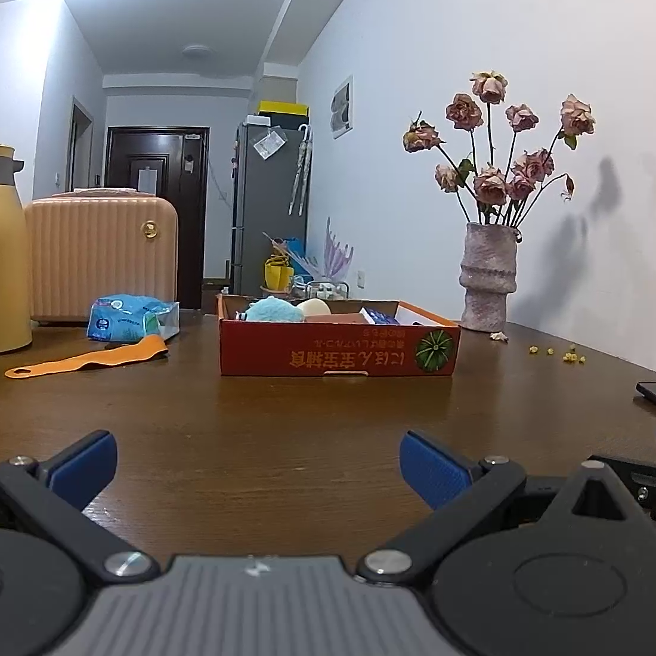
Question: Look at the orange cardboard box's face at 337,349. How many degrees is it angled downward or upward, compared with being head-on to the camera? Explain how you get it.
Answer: Normal (right, down, forward): [0.23, 0.27, -0.93]
Result: Downward by 19°

